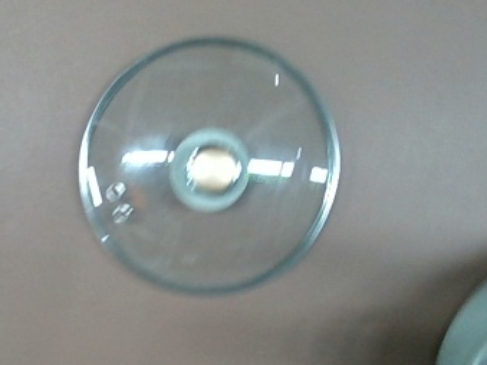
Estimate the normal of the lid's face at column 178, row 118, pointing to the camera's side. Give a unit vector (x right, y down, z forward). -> [0.16, 0.00, -0.99]
